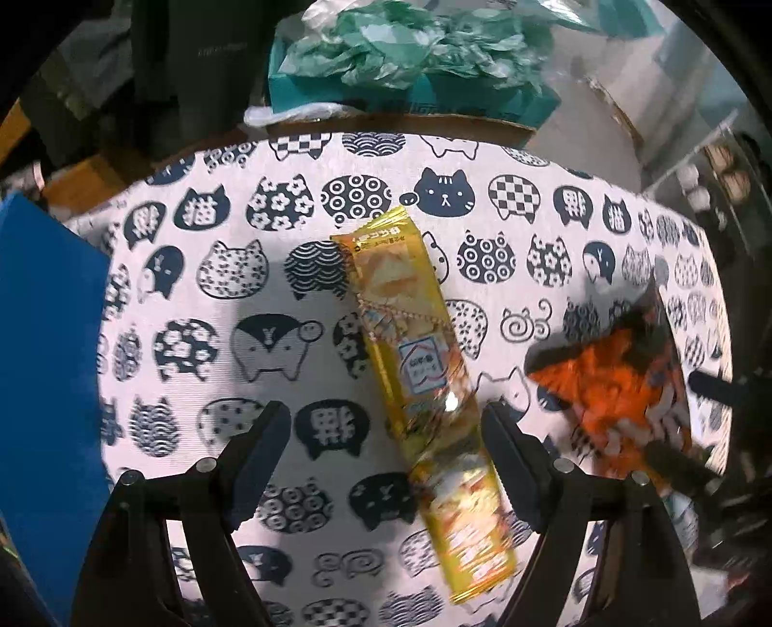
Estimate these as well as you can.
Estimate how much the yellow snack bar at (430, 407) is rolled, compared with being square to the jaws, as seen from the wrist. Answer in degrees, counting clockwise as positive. -18
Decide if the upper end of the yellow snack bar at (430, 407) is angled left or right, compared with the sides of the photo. left
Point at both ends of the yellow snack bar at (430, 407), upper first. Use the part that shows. (370, 215) and (483, 596)
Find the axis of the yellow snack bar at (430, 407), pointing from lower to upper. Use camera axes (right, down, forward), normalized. (-0.29, -0.94, 0.18)
